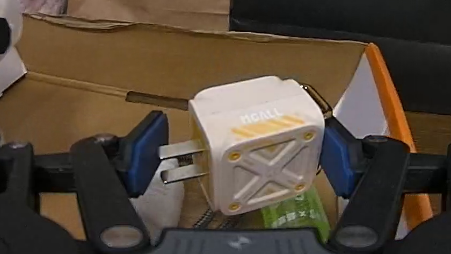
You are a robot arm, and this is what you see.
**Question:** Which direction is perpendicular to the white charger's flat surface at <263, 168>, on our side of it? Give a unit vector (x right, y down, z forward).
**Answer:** [0.29, 0.55, -0.78]

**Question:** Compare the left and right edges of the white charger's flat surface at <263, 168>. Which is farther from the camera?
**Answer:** the right edge

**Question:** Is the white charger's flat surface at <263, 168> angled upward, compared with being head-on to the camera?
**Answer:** nope

